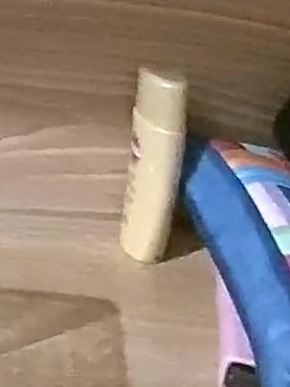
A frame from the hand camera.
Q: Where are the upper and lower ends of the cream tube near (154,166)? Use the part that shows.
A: (164,71) and (139,261)
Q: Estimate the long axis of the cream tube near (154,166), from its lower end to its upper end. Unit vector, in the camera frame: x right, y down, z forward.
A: x=0.16, y=-0.88, z=-0.44
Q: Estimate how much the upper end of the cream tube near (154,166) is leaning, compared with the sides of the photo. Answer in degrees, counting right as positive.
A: 8
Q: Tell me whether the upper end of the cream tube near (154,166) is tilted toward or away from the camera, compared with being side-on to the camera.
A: Toward
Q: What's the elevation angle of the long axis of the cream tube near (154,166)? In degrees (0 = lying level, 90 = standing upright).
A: 89°
